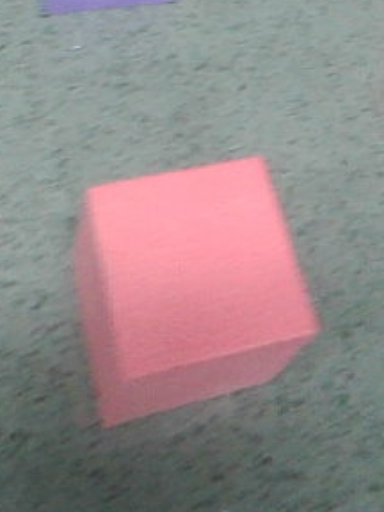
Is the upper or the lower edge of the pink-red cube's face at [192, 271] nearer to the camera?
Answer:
The lower edge
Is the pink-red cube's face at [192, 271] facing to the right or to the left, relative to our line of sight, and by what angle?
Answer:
To the right by 10°
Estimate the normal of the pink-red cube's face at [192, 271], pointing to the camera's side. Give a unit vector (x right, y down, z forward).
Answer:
x=0.16, y=-0.35, z=-0.92
